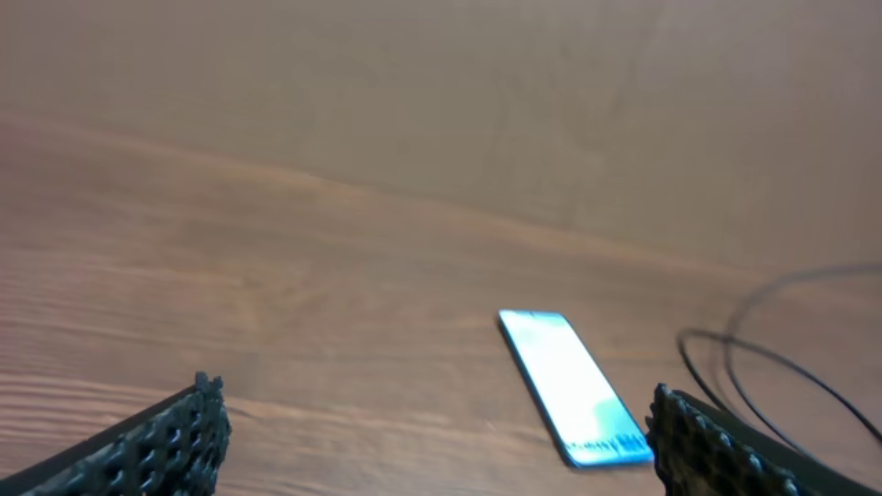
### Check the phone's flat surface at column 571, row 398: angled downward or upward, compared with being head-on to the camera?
Up.

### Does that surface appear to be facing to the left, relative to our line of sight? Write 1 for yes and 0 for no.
0

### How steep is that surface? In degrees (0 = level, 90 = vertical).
1°.

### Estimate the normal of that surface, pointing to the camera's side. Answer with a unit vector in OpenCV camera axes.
(0.25, -0.83, -0.49)

